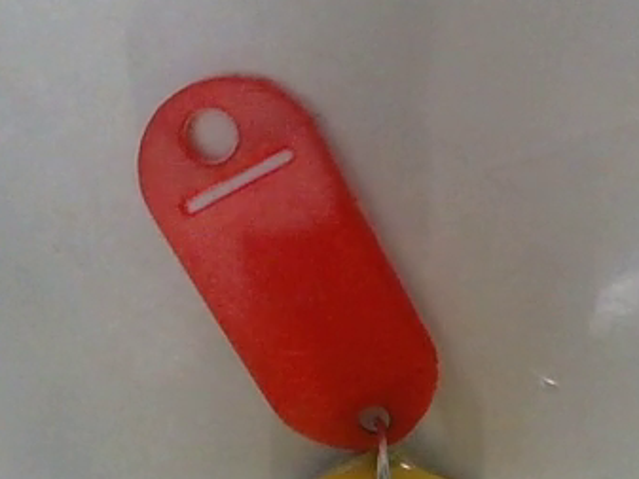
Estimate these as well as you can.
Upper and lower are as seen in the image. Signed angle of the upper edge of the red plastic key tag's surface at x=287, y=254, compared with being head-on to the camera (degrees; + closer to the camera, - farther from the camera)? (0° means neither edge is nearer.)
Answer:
15
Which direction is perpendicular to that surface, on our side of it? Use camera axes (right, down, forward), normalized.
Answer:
(-0.08, 0.24, -0.97)
